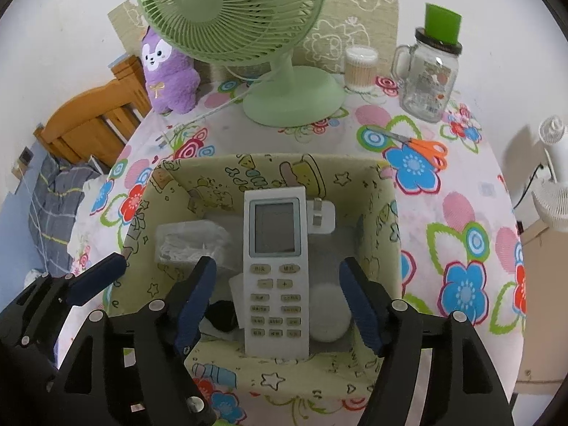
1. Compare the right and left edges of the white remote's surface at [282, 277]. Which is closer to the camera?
Right
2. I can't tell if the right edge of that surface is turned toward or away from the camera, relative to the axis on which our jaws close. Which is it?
Toward
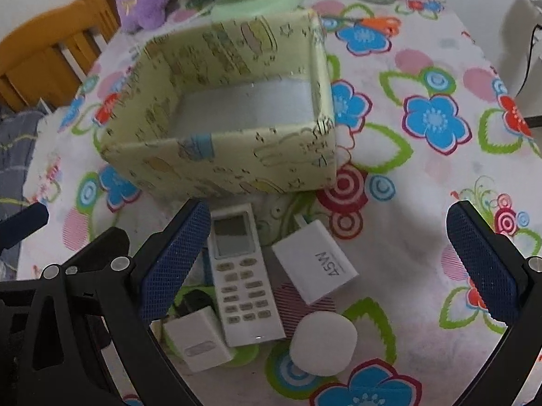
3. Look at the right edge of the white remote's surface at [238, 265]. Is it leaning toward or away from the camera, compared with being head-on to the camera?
Toward
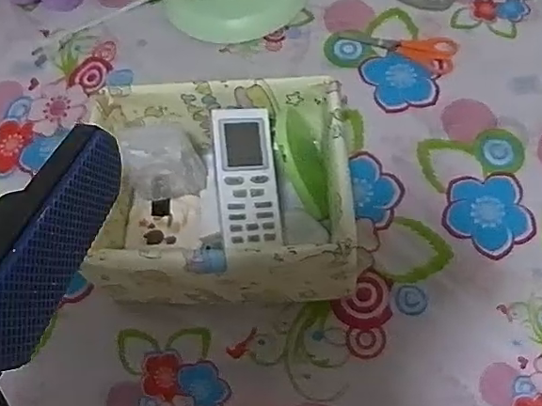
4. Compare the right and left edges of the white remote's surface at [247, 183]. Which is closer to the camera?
Left
